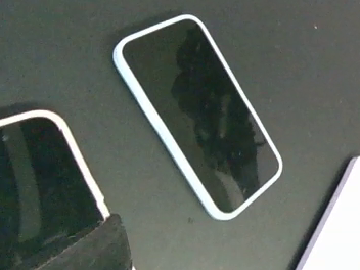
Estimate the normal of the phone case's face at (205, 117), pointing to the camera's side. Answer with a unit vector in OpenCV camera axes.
[0.39, -0.15, -0.91]
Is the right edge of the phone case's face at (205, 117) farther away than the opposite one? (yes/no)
Yes
